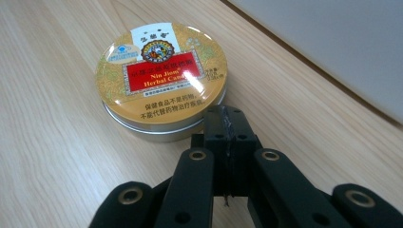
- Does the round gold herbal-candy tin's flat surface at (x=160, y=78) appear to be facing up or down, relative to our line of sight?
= Up.
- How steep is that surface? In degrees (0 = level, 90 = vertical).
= 5 degrees.
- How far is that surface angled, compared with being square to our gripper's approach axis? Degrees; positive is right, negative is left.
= -1
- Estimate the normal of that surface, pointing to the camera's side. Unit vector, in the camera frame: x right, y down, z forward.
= (0.00, -0.39, -0.92)
